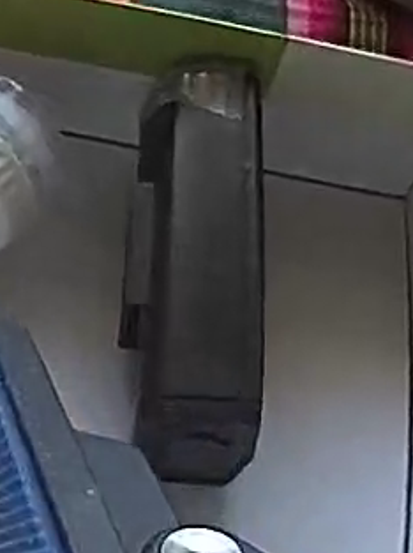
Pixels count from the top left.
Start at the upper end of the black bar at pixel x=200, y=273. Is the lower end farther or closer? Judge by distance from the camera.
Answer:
Closer
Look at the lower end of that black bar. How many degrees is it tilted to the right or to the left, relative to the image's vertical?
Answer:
Left by 1°
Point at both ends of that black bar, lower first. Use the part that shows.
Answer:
x=191, y=484 and x=197, y=62
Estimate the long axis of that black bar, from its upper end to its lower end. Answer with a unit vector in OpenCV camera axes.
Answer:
x=0.00, y=0.87, z=-0.49
